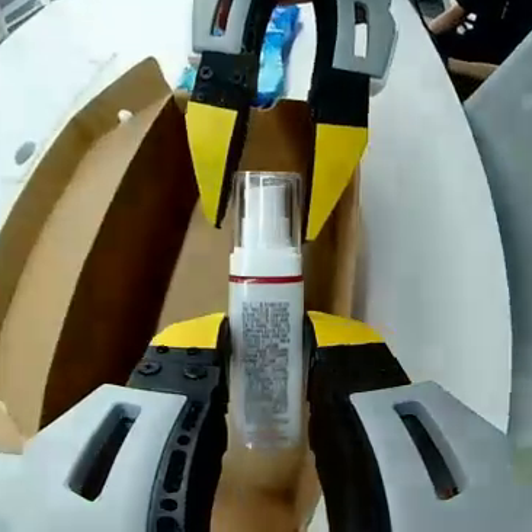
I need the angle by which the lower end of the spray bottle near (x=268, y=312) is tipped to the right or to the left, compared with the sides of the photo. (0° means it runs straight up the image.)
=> 0 degrees.
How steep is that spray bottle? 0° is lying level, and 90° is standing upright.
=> 20 degrees.
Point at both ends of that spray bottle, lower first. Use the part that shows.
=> (x=268, y=450) and (x=269, y=171)
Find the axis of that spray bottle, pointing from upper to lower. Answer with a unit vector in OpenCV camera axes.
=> [0.00, 1.00, 0.02]
